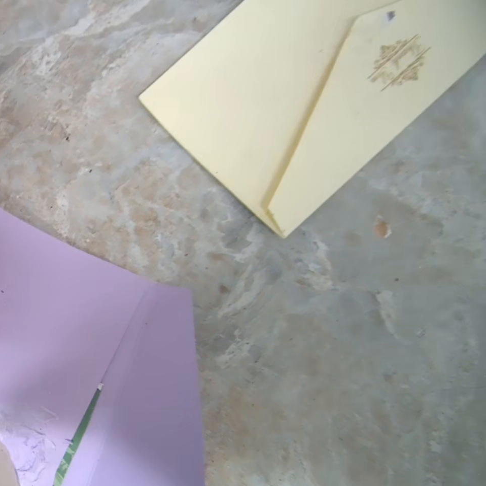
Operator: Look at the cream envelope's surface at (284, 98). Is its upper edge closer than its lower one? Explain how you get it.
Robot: Normal (right, down, forward): x=0.48, y=-0.31, z=-0.82
Result: no
